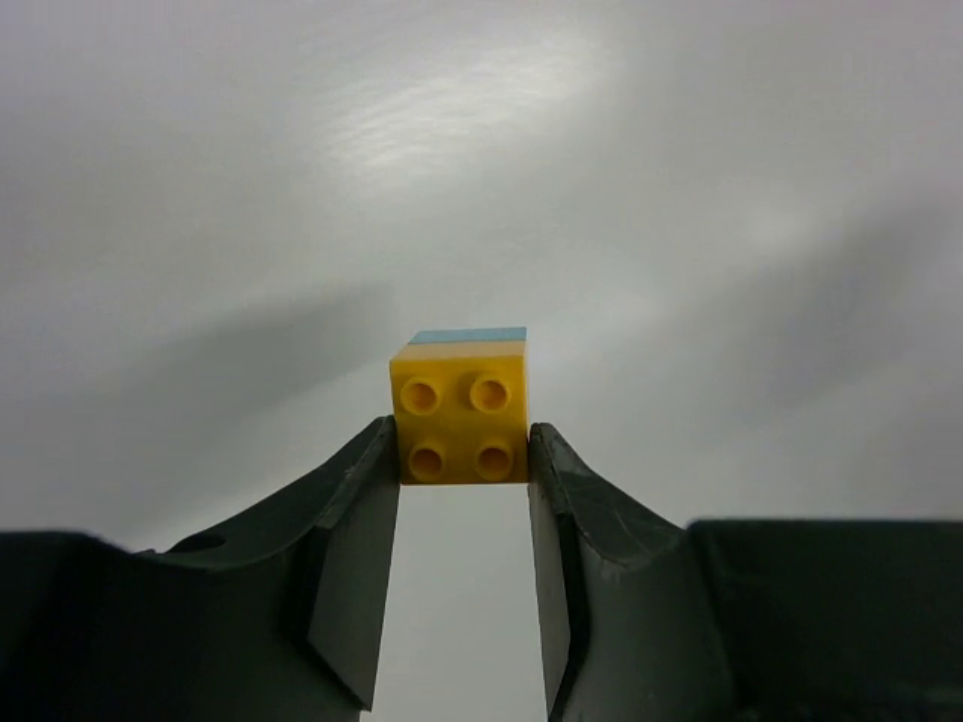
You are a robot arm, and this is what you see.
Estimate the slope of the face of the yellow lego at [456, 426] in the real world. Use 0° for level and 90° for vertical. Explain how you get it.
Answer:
Normal (right, down, forward): x=-0.09, y=0.20, z=-0.98
Up: x=0.35, y=0.31, z=-0.88
Result: 27 degrees.
